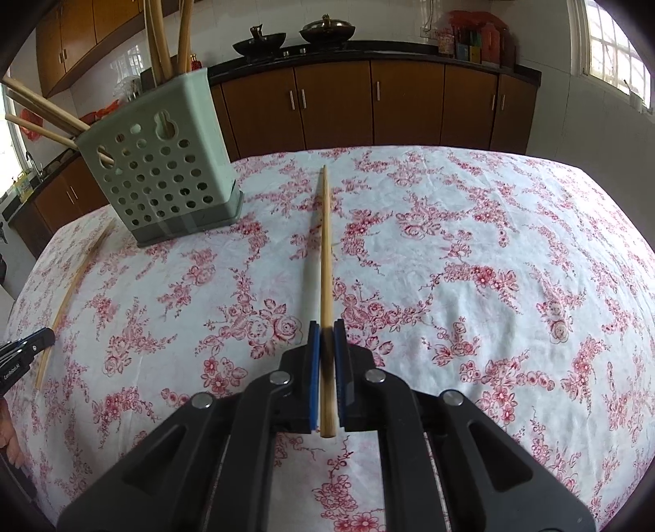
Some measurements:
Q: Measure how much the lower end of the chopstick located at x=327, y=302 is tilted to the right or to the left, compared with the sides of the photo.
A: right by 1°
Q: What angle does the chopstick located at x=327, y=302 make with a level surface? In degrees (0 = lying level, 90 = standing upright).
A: 2°
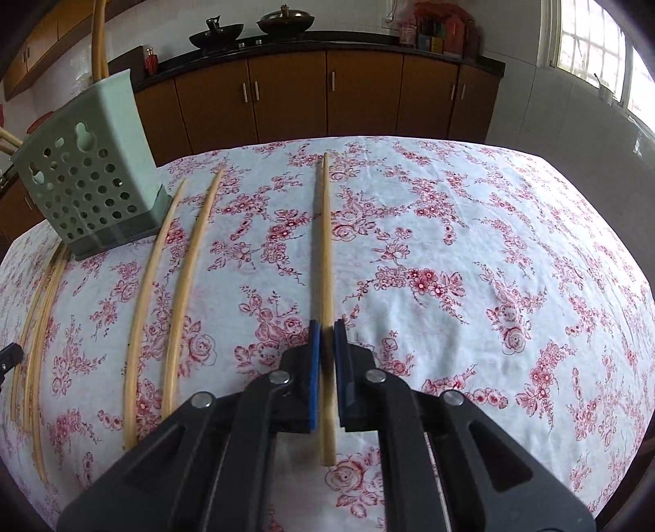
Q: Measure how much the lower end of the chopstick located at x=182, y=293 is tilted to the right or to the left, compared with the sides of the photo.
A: left by 12°
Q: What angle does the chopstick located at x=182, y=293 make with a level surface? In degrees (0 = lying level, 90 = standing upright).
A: 0°
